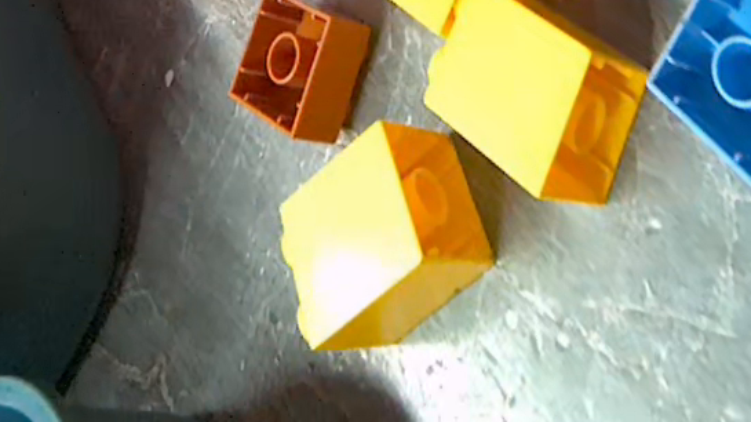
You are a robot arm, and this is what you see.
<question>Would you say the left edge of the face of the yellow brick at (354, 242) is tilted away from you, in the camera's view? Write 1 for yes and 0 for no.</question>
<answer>1</answer>
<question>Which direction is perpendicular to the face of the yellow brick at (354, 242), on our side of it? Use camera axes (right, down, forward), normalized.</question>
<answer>[-0.63, -0.04, -0.78]</answer>
